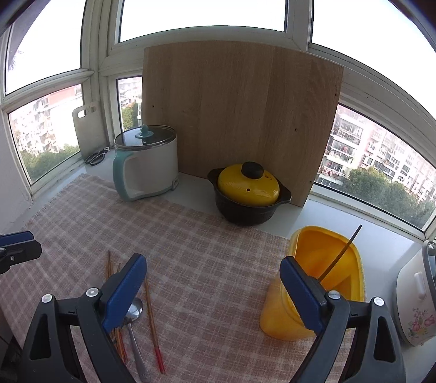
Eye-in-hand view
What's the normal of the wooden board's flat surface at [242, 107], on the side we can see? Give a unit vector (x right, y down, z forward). [-0.33, 0.47, -0.82]
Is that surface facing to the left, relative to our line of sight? yep
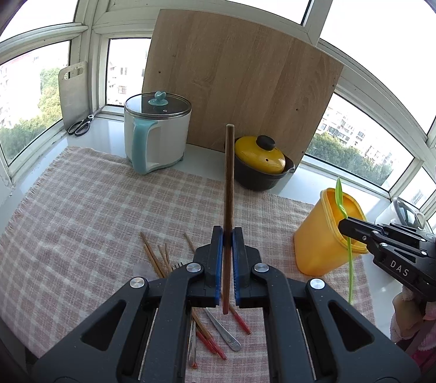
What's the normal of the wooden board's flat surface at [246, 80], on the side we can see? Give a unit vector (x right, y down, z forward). [-0.08, 0.63, -0.77]
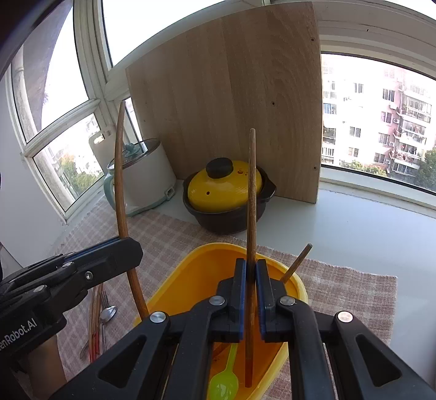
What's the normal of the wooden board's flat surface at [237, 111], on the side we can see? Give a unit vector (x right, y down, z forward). [-0.55, 0.56, -0.62]
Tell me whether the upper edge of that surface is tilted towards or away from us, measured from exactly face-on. towards us
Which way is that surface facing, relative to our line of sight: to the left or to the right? to the left
